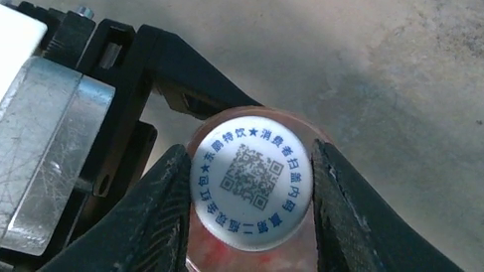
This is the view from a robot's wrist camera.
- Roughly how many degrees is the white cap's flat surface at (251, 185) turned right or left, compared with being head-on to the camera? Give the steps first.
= Normal (right, down, forward): (-0.08, -0.14, -0.99)
Result: Left by 3 deg.
